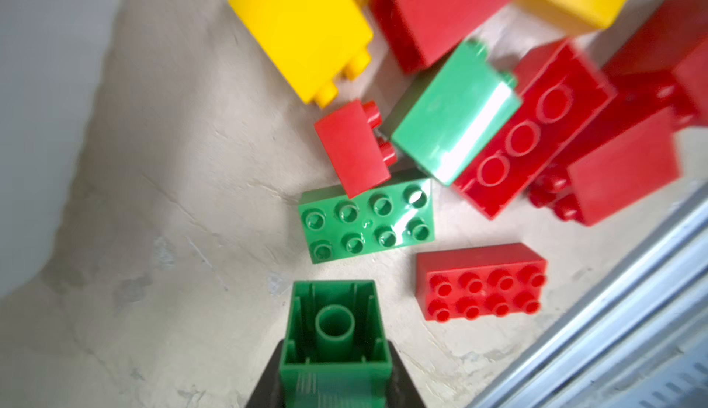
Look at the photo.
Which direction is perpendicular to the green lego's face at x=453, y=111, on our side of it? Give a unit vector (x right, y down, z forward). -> x=0.04, y=0.32, z=-0.95
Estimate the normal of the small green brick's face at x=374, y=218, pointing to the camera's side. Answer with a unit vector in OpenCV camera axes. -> x=0.09, y=0.30, z=-0.95
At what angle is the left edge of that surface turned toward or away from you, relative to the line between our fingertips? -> toward by 2°
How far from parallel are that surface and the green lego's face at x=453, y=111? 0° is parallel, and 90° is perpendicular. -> 3°
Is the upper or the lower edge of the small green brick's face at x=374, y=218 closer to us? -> upper
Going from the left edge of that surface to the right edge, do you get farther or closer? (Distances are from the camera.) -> farther
